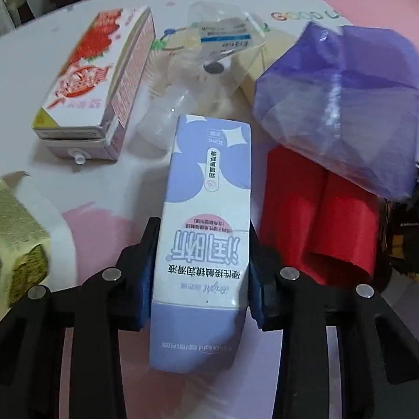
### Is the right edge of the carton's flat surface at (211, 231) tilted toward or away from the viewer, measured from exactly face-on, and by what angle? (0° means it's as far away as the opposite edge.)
Away by 4°

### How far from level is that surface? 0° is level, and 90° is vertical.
2°

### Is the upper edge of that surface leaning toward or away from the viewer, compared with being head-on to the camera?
Away

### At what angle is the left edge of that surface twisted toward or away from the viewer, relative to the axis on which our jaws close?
Toward by 1°

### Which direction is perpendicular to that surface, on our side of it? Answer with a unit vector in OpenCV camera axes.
(0.07, -0.35, -0.93)

